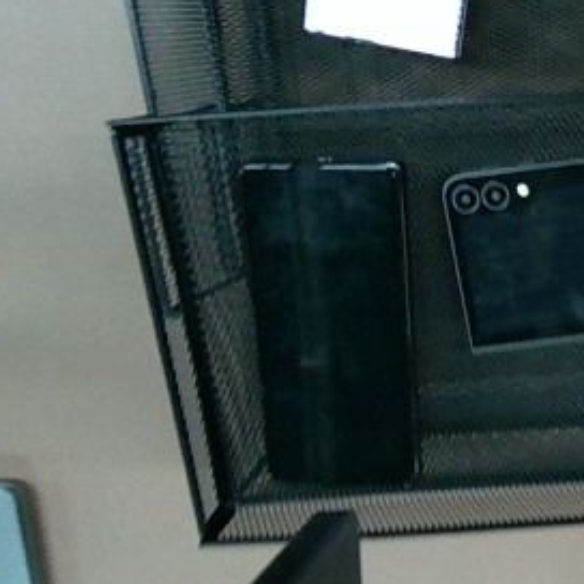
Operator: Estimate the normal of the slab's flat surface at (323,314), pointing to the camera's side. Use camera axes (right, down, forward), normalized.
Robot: (-0.33, 0.16, -0.93)
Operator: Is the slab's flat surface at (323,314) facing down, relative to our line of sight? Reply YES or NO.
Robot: YES
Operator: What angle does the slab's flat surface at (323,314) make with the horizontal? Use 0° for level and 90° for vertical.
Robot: 9 degrees
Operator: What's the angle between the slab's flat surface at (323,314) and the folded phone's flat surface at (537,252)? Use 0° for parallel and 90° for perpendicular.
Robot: 10 degrees
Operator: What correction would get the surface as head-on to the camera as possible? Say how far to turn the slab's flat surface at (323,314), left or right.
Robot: turn it right by 18 degrees
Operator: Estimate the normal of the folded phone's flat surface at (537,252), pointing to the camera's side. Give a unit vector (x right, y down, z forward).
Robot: (-0.31, 0.32, -0.89)
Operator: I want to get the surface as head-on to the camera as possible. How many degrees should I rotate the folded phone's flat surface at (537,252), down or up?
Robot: turn it up by 16 degrees
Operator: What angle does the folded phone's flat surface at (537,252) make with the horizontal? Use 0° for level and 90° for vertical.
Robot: 3 degrees
